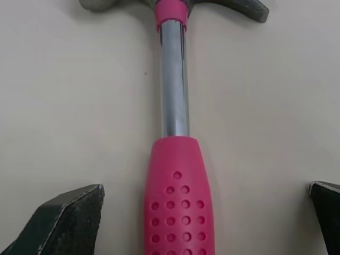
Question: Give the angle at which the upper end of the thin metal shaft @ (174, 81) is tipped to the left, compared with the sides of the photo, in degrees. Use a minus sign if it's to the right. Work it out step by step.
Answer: Ends: upper (172, 20); lower (176, 136)
Result: 2

